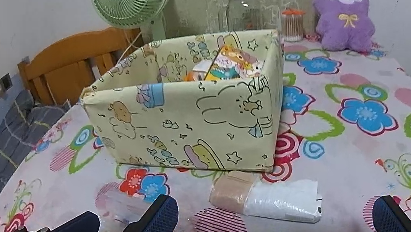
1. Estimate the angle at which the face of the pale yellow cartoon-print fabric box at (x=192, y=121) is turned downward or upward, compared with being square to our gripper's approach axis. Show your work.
Normal (right, down, forward): [-0.27, 0.57, -0.77]
Fingers: [0.28, -0.20, 0.94]
Result: down by 23 degrees
